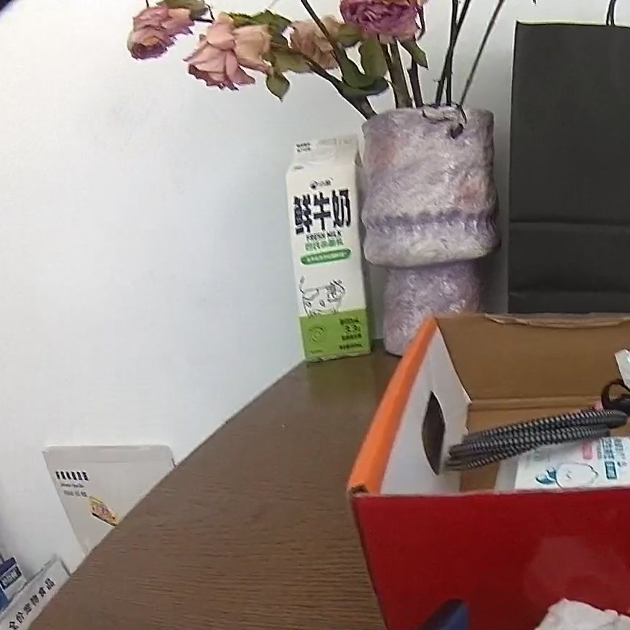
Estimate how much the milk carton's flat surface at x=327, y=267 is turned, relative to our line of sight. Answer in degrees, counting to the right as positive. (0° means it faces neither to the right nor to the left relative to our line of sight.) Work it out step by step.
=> Normal (right, down, forward): (-0.21, 0.19, -0.96)
Result: -11
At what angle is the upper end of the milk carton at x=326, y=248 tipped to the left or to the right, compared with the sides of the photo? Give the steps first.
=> Ends: upper x=318, y=139; lower x=341, y=357
Result: left by 6°
